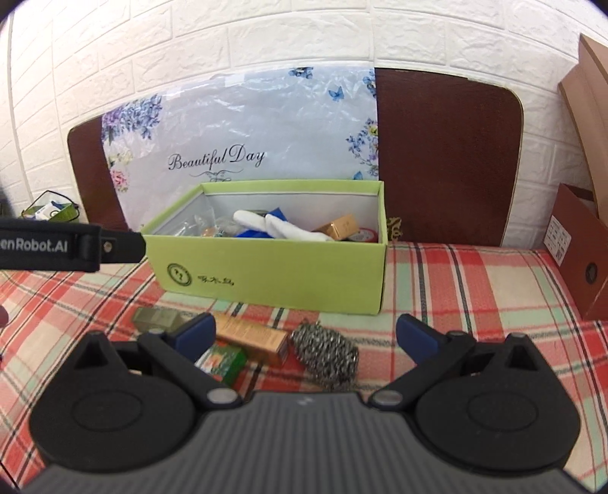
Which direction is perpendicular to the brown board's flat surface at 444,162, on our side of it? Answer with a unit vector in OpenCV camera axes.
x=-0.21, y=0.50, z=-0.84
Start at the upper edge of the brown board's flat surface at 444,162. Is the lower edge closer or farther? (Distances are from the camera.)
farther
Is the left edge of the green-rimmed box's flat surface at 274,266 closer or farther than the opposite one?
farther
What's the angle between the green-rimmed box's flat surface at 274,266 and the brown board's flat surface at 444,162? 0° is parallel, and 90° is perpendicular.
5°
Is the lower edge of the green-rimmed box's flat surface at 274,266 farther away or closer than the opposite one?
farther away
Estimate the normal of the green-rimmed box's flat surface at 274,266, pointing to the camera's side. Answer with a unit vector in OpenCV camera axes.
x=-0.21, y=0.57, z=-0.79
